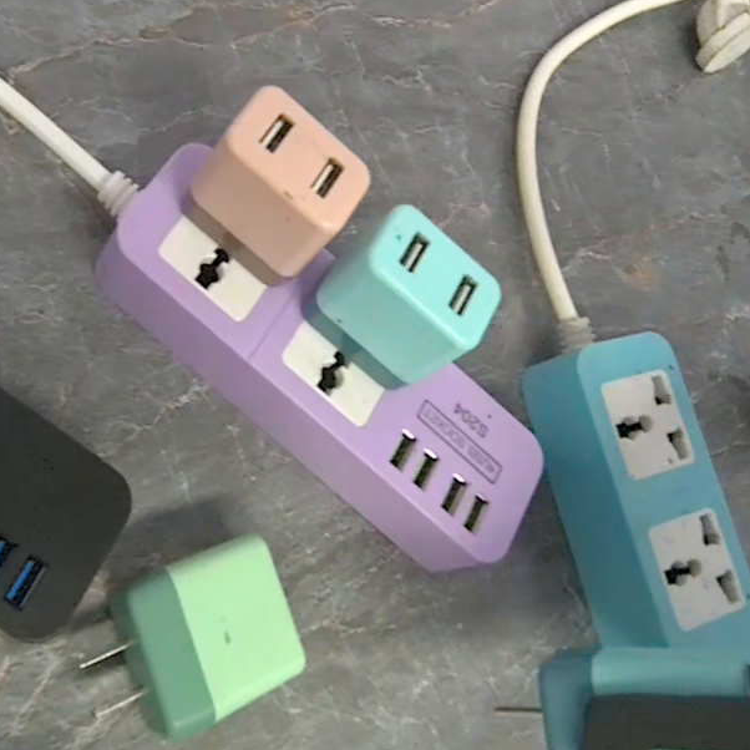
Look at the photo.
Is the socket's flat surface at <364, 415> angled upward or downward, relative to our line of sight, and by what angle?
Upward by 15 degrees
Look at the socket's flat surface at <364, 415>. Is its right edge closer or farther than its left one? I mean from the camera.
Farther
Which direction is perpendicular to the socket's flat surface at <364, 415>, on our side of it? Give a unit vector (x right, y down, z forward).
[0.48, -0.26, -0.84]
